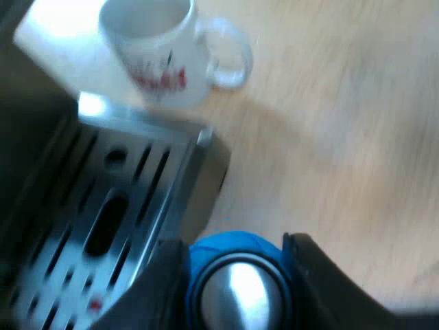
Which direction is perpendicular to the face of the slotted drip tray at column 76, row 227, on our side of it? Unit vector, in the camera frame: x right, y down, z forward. x=-0.16, y=-0.44, z=-0.89
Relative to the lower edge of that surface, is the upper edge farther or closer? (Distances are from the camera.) Farther.
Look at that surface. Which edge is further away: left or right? The left edge.
